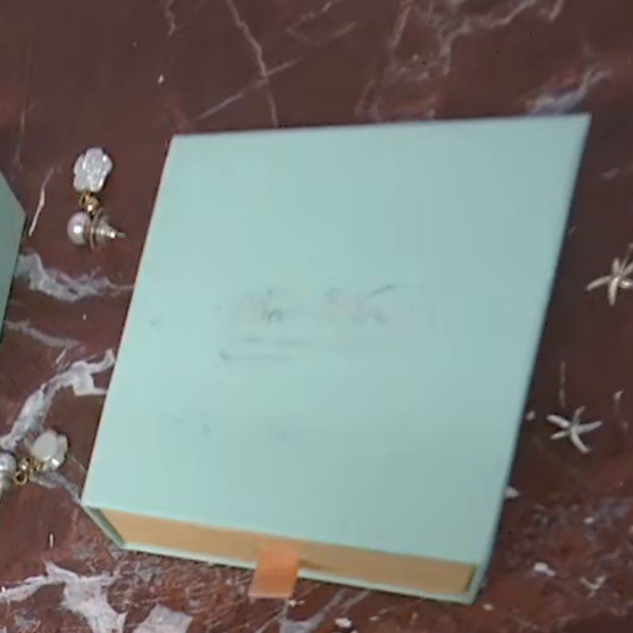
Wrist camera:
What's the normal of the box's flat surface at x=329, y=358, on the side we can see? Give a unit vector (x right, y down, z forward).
(-0.11, -0.47, -0.87)
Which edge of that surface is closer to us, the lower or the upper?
Lower
